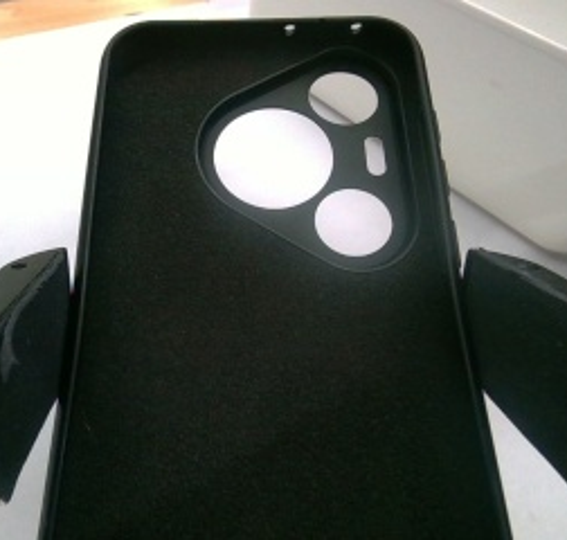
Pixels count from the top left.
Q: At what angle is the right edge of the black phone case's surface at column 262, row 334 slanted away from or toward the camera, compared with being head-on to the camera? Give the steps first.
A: Normal (right, down, forward): x=0.11, y=-0.36, z=-0.93
Result: 4 deg away
